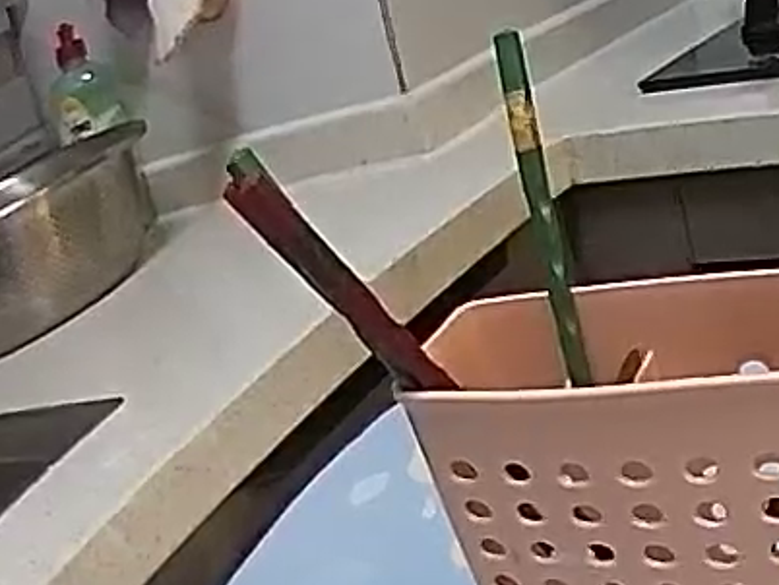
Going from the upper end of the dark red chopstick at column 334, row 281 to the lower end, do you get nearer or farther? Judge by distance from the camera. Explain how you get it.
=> Ends: lower column 445, row 399; upper column 227, row 161
Axis, upper to lower (right, down, forward): x=0.64, y=0.69, z=0.34
Result: Farther
